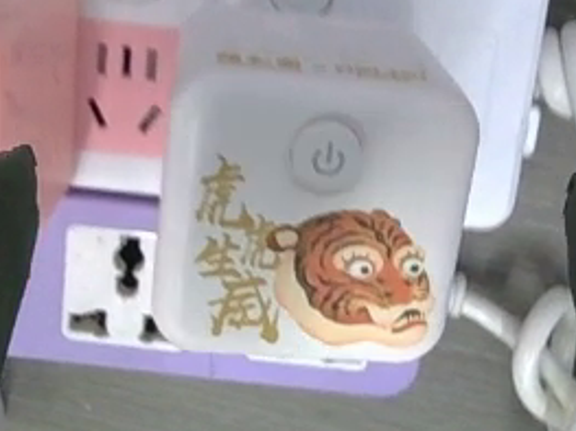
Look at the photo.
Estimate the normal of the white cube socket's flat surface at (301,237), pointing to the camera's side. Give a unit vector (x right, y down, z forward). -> [0.03, 0.36, -0.93]
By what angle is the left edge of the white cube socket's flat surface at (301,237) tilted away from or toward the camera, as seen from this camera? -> 3 degrees toward.
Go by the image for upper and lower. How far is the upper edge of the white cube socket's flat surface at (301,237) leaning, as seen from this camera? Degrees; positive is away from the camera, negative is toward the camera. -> -23
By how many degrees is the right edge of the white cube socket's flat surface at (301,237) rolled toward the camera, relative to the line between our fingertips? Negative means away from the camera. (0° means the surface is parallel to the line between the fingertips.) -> -3
